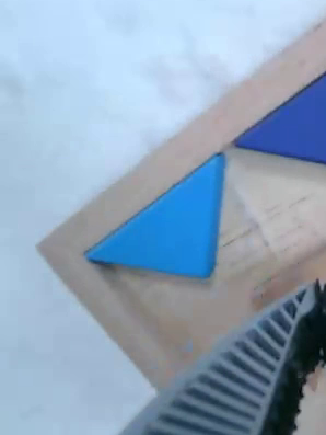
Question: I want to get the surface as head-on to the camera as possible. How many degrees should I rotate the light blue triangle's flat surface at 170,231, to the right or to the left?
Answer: turn it 22° to the right

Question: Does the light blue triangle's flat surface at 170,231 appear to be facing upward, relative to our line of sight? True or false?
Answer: false

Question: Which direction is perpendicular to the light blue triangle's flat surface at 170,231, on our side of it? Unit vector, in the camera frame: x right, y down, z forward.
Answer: (-0.38, 0.19, -0.91)

